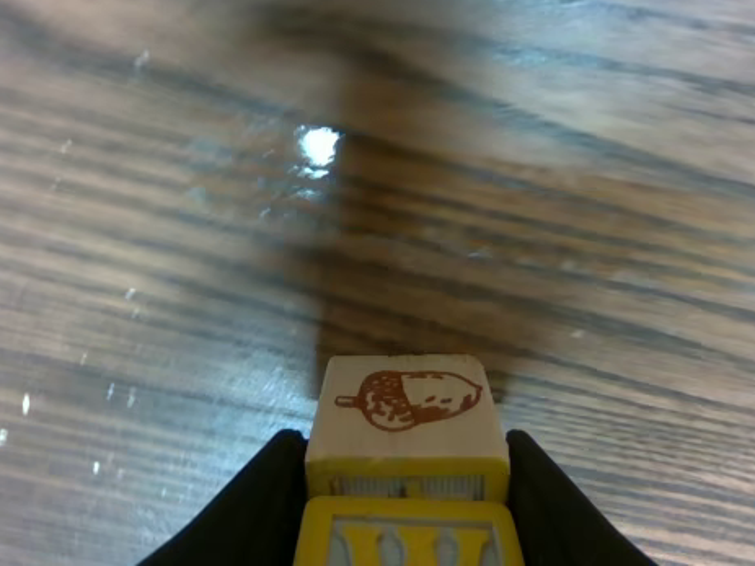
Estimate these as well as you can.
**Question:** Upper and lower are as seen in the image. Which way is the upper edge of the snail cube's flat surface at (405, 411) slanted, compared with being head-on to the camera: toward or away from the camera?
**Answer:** Away from the camera.

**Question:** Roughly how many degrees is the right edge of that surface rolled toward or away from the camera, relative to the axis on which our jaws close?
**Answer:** 2 degrees toward the camera.

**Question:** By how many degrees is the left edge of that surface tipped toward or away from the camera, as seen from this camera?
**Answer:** 1 degree away from the camera.

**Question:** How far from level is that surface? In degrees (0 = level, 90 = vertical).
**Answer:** 88 degrees.

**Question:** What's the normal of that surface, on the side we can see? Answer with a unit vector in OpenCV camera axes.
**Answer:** x=-0.03, y=-0.92, z=-0.39

